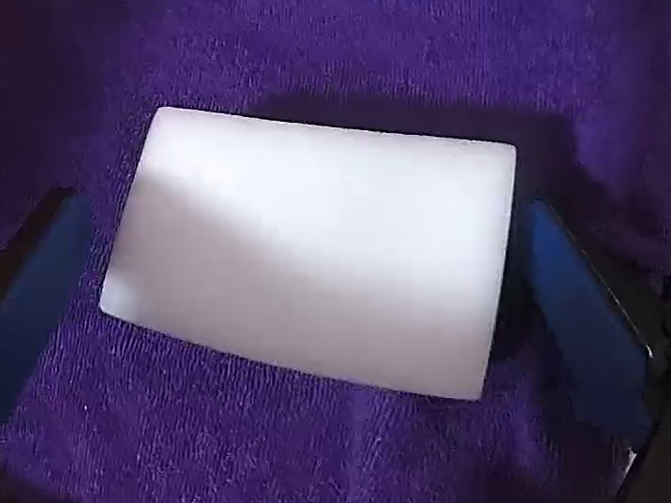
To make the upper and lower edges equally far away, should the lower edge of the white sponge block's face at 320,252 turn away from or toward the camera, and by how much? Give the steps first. Normal (right, down, forward): x=-0.15, y=-0.03, z=-0.99
Result: turn it away from the camera by 2°
